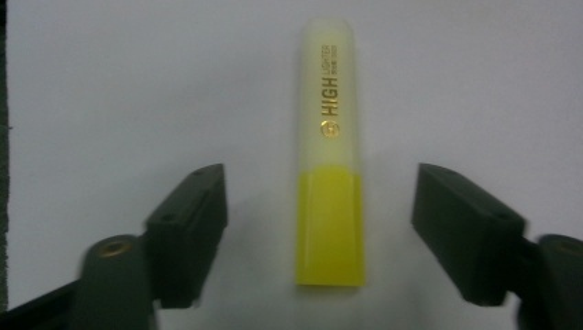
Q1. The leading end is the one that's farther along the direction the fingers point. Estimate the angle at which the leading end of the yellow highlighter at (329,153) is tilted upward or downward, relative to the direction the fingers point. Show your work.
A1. Ends: upper (331,17); lower (327,285)
Axis, lower to upper (right, down, forward): (0.06, -0.94, 0.34)
Fingers: (0.00, -0.30, 0.95)
Result: 52° up

